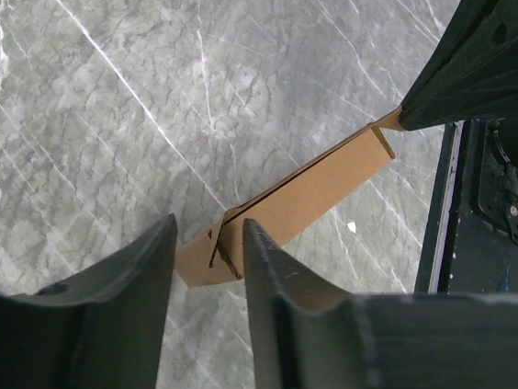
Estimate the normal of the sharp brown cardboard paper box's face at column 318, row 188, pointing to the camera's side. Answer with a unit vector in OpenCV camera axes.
x=0.50, y=-0.19, z=-0.85
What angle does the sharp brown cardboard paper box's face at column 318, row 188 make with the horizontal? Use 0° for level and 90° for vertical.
7°.
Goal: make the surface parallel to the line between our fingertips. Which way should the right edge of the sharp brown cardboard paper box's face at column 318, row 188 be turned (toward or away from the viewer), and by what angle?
Turn it toward the viewer by 24°.
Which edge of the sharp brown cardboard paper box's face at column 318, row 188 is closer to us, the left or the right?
The left edge.
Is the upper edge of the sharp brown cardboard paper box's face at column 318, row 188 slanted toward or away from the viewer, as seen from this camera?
Away from the viewer.
